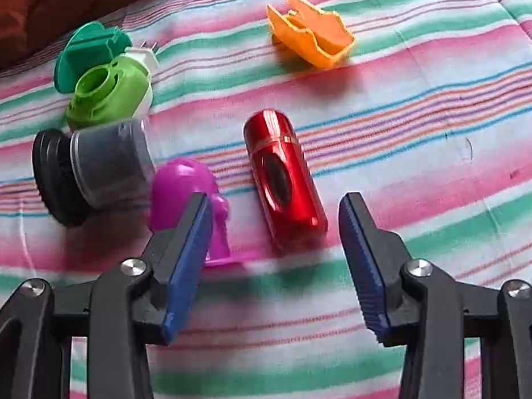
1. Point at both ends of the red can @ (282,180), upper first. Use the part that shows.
(263,110) and (301,249)
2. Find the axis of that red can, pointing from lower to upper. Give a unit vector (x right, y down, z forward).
[-0.22, -0.89, 0.40]
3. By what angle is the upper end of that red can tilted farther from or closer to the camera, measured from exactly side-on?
Farther by 27 deg.
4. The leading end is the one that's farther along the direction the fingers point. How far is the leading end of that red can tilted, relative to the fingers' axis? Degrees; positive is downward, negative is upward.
-36
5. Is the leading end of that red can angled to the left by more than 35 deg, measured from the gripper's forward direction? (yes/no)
No.
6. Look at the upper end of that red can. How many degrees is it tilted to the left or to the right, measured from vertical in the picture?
Left by 16 deg.
